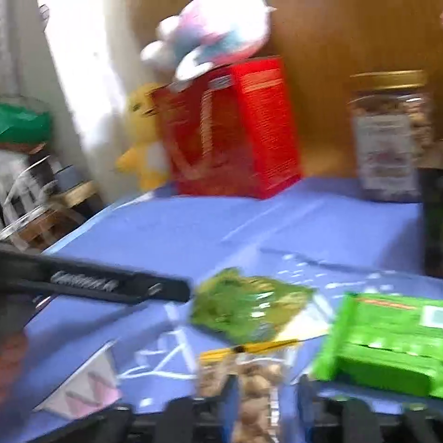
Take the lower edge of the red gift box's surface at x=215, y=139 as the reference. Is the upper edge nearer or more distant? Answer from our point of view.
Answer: Nearer
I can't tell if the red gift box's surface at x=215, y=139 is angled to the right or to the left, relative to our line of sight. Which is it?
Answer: To the left
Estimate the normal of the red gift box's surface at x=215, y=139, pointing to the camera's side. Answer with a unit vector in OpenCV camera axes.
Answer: x=-0.67, y=0.44, z=-0.60
